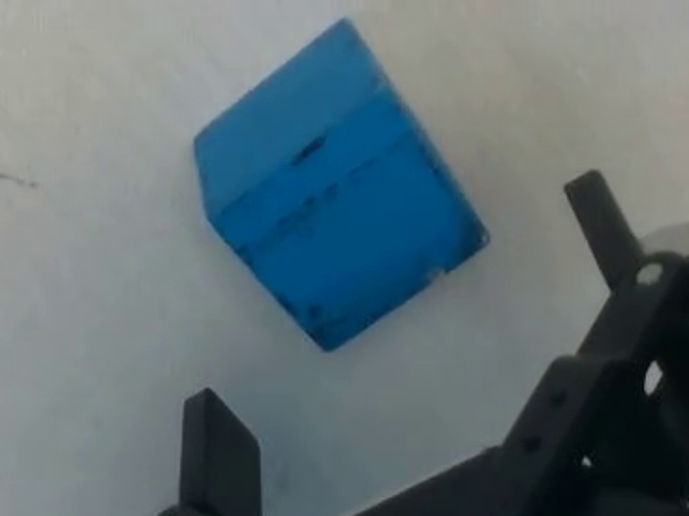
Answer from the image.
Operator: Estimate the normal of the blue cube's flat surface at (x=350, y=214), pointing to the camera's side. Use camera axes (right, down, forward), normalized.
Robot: x=0.13, y=0.46, z=-0.88
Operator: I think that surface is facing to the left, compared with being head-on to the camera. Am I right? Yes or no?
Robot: No.
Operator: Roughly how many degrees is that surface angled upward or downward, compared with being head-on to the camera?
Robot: 25° down.
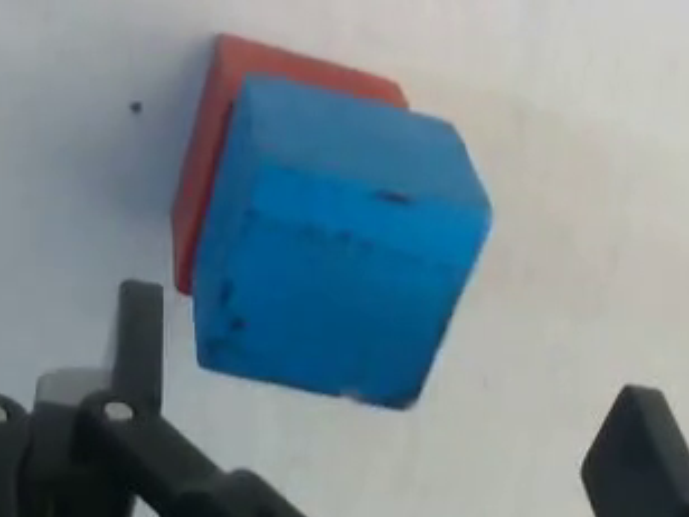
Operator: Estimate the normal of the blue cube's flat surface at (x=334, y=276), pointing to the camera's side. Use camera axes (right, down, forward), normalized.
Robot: x=0.04, y=0.45, z=-0.89
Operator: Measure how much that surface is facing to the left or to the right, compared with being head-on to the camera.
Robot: 2° right.
